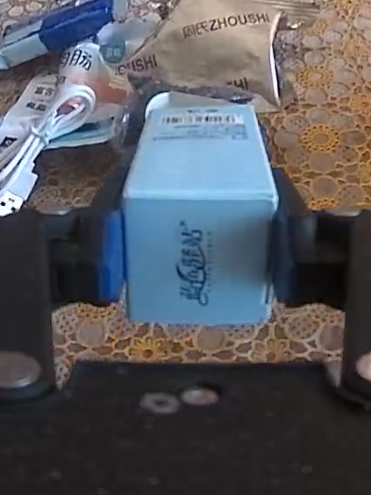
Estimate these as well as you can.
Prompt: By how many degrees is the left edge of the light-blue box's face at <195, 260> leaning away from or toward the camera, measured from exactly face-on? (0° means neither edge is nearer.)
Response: 1 deg away from the camera.

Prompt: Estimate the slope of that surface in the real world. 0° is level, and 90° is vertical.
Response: 58 deg.

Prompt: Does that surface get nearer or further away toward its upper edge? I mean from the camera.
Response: Nearer.

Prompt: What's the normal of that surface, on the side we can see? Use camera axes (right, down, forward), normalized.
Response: x=-0.02, y=0.41, z=-0.91

